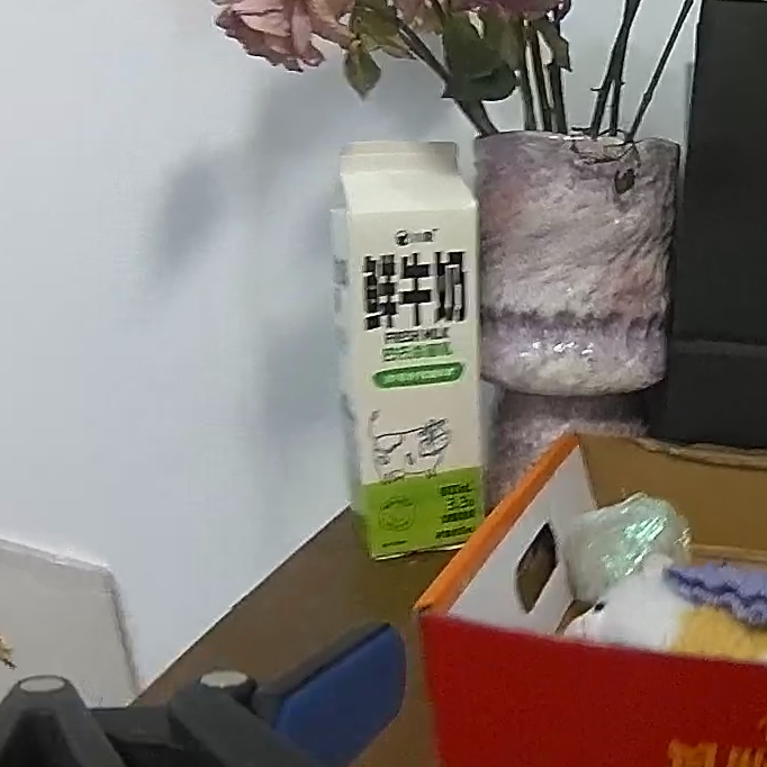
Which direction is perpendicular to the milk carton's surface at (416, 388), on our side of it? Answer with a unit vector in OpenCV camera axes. [0.19, 0.21, -0.96]
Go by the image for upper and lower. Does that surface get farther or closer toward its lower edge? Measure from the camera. farther
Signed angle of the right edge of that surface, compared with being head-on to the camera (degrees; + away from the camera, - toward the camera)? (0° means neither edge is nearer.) 13
